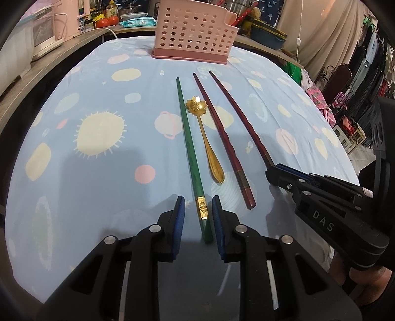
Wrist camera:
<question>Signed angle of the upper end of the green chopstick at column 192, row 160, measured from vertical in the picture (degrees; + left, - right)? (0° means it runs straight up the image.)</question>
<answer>11</answer>
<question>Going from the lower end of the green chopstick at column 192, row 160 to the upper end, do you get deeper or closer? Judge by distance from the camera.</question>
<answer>Deeper.</answer>
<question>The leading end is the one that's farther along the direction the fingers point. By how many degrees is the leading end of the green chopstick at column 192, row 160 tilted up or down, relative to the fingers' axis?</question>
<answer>44° up.</answer>
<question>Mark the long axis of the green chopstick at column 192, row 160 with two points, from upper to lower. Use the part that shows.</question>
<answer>column 177, row 77 and column 208, row 243</answer>
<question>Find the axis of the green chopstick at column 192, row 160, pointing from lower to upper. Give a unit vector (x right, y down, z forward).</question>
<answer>(-0.18, -0.85, 0.50)</answer>
